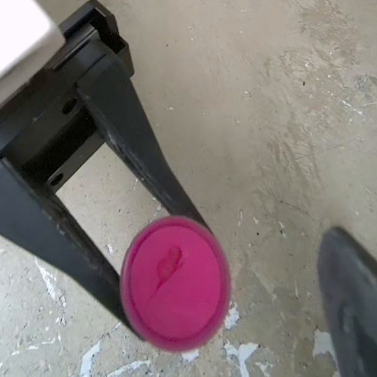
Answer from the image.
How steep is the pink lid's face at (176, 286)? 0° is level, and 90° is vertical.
9 degrees
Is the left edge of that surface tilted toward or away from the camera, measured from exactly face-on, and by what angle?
1 degree toward
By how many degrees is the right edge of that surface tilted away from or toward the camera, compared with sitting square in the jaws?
2 degrees toward
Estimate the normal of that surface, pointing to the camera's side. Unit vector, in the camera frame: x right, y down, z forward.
x=0.05, y=-0.17, z=-0.98
